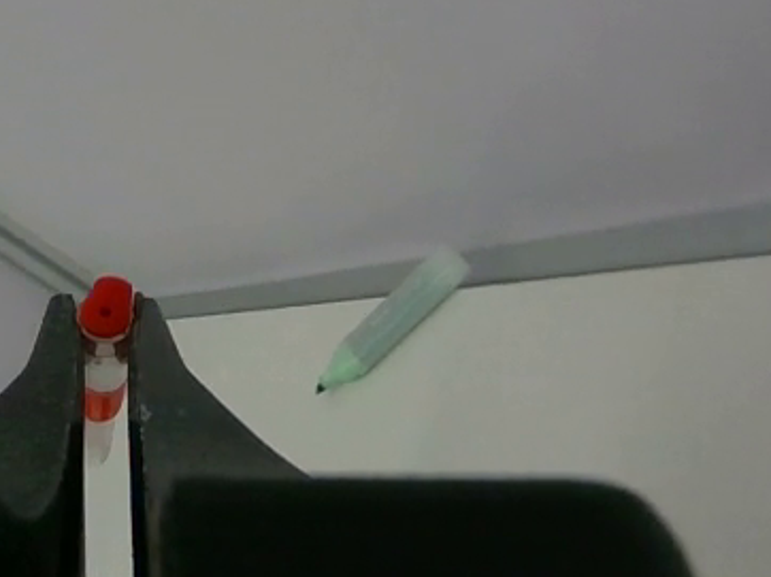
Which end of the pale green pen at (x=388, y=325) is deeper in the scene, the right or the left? Left.
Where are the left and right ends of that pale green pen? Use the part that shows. (x=318, y=392) and (x=460, y=256)
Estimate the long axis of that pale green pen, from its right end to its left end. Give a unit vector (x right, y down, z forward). (-0.69, 0.70, 0.17)
